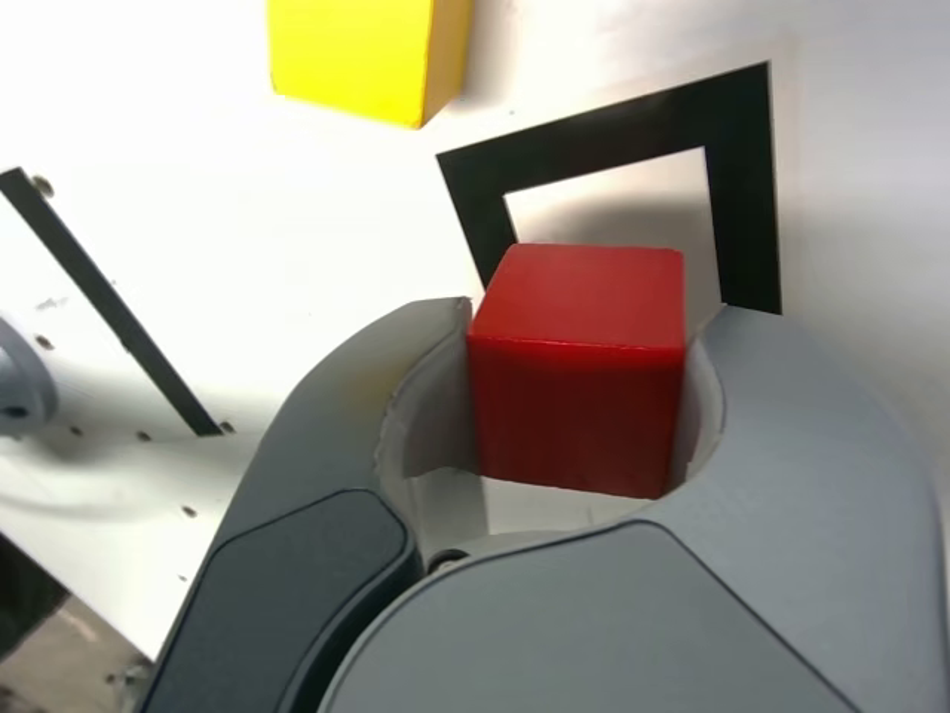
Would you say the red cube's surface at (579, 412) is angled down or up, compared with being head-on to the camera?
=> down
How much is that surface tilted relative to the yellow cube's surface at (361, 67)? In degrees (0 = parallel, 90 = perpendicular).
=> 5°
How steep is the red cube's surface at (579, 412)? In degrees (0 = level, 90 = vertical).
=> 6°
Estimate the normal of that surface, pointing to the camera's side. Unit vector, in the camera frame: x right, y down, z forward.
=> [-0.22, 0.52, -0.82]
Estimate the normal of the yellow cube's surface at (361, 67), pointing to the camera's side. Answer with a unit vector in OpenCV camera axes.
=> [-0.23, 0.59, -0.77]
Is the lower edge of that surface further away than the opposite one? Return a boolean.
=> true
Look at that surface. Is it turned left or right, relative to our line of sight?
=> left
